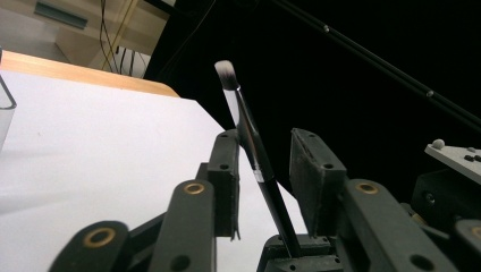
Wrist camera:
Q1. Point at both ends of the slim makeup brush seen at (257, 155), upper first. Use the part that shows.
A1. (221, 60) and (295, 258)

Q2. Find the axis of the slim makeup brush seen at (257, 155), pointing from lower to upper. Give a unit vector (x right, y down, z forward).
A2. (-0.33, -0.83, -0.45)

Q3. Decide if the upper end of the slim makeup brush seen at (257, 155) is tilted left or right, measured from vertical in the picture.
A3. left

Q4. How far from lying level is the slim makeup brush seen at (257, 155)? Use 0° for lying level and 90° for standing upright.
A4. 37°

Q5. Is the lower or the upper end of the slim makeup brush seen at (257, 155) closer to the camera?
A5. upper

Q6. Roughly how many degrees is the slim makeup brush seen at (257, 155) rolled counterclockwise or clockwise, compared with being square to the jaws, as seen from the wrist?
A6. 20° counterclockwise

